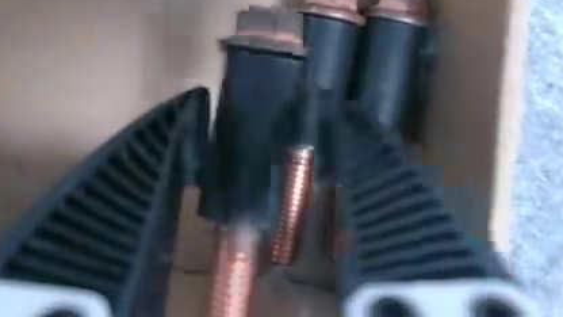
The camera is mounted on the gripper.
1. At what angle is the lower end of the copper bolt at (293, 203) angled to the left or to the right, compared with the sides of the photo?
To the left by 10 degrees
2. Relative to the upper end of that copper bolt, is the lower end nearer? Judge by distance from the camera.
Nope
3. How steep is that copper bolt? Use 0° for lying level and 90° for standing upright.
30 degrees
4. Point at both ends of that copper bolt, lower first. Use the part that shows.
(282, 265) and (304, 145)
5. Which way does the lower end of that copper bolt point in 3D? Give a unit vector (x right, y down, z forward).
(-0.14, 0.79, 0.59)
